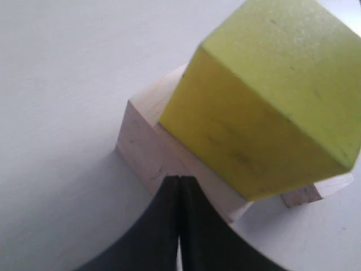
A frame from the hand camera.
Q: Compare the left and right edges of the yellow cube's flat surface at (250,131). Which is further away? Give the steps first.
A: Normal (right, down, forward): x=-0.63, y=0.62, z=-0.47
Result: the left edge
